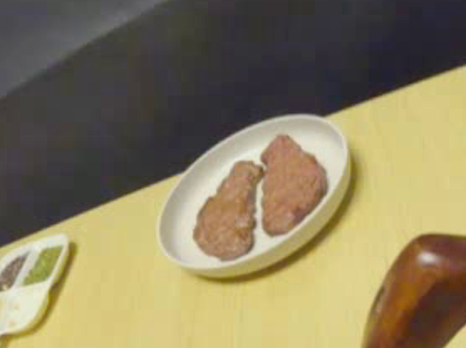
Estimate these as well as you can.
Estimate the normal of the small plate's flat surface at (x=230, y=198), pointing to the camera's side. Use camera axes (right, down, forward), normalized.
[-0.55, -0.66, -0.51]

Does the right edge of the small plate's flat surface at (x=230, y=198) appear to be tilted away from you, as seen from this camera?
No.

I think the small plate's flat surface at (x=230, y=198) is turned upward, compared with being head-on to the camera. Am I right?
Yes.

